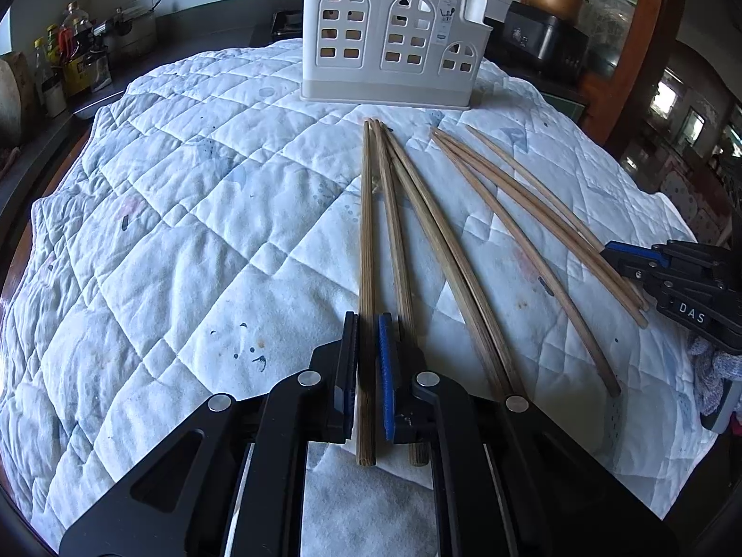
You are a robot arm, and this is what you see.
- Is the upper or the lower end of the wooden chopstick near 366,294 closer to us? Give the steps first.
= Ends: upper 366,121; lower 367,465
Axis, lower to upper (right, down, forward): x=-0.01, y=-0.84, z=0.54
Result: lower
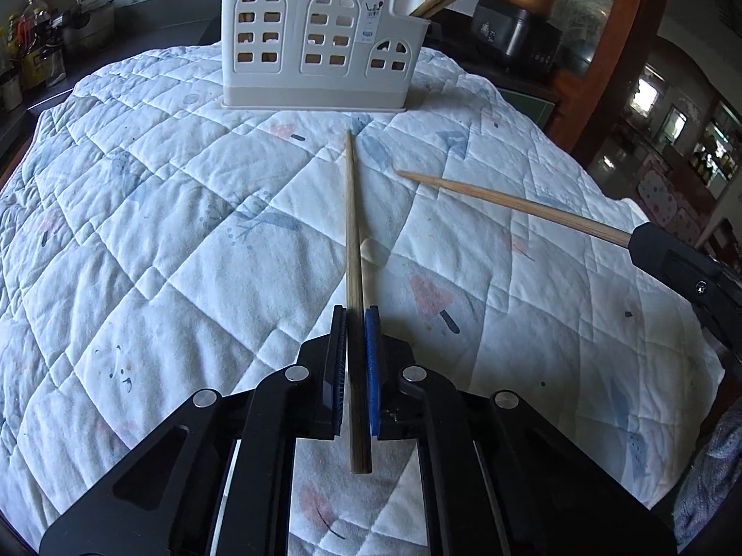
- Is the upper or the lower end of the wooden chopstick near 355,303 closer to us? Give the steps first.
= Ends: upper 349,129; lower 361,474
Axis, lower to upper (right, down, forward): x=-0.06, y=-0.79, z=0.61
Result: lower
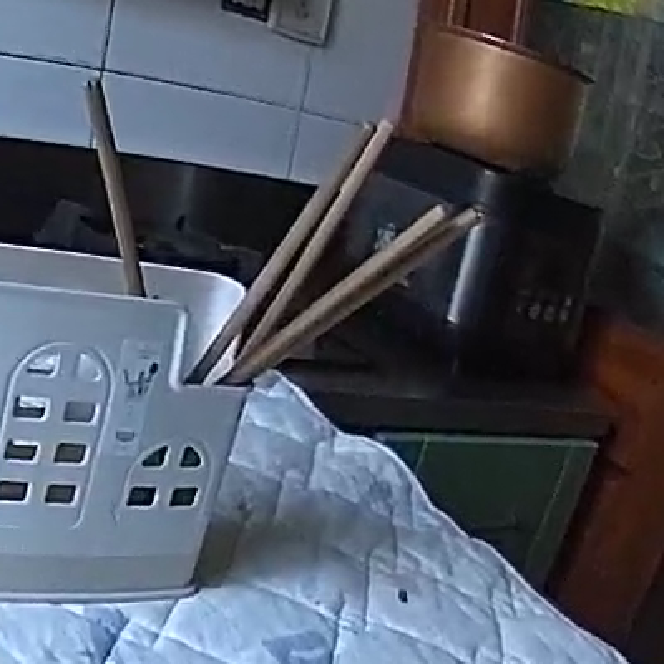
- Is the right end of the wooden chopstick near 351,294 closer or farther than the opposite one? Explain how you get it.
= Ends: right 474,202; left 225,384
Axis, left to right (right, down, forward): x=0.79, y=-0.54, z=-0.29
Result: closer
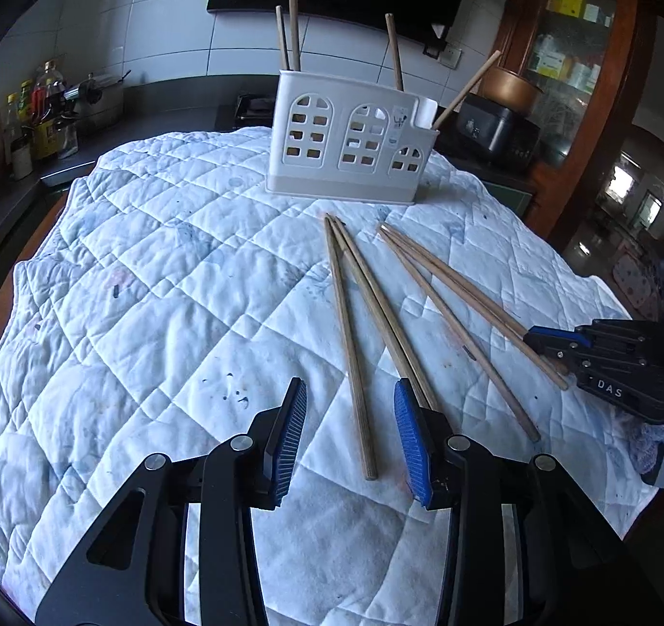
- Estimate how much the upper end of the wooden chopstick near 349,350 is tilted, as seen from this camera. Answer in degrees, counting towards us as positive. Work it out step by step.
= Ends: upper 327,219; lower 373,479
Axis, lower to upper (right, down, forward): x=-0.11, y=-0.75, z=0.65
Result: -41
